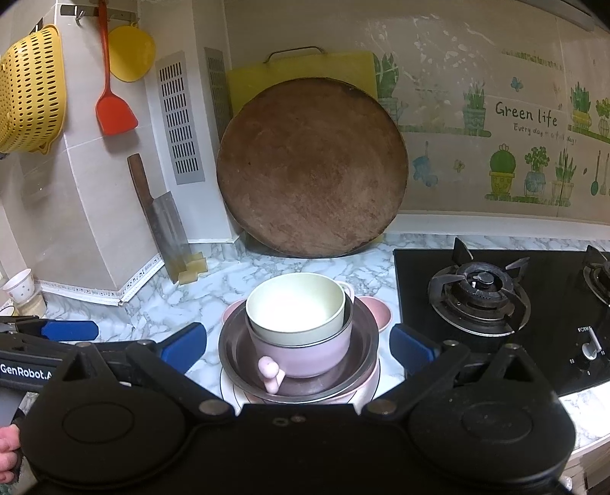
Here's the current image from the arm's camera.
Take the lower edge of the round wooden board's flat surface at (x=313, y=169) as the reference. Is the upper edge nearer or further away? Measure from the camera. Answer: Nearer
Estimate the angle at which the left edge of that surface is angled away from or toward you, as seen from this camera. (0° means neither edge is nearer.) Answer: 6° away from me
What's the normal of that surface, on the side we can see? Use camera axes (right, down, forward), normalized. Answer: [-0.12, 0.52, -0.85]
